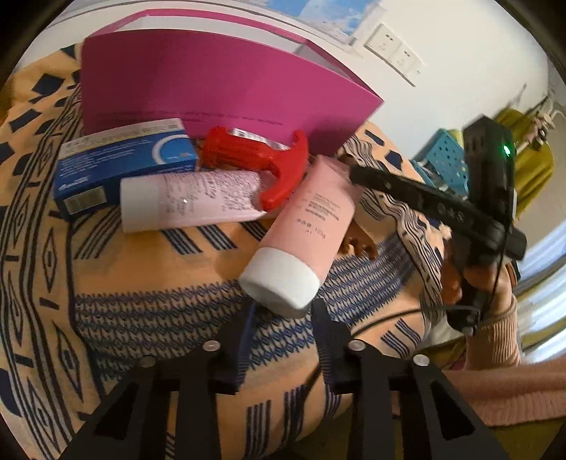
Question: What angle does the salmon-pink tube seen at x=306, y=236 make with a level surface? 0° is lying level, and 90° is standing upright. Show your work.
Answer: Ends: lower x=268, y=309; upper x=343, y=163
Axis, upper to lower (right, down, forward): [-0.42, 0.67, -0.61]
Up: [0.42, -0.52, -0.75]
Result: 4 degrees.

